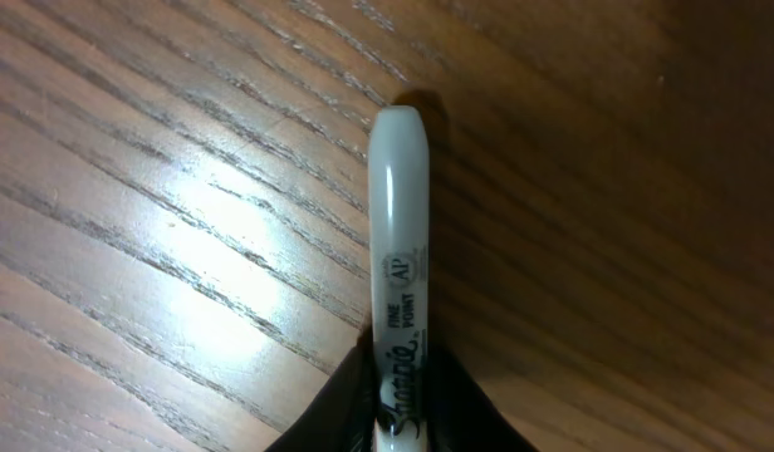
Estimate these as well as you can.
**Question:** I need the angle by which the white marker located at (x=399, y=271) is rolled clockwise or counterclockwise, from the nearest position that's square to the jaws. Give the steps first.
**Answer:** Ends: upper (x=399, y=107); lower (x=399, y=451)
Axis, lower to upper (right, down, forward): (-0.01, -0.97, -0.25)
Fingers: (0.03, -0.42, 0.91)
Result: 0 degrees

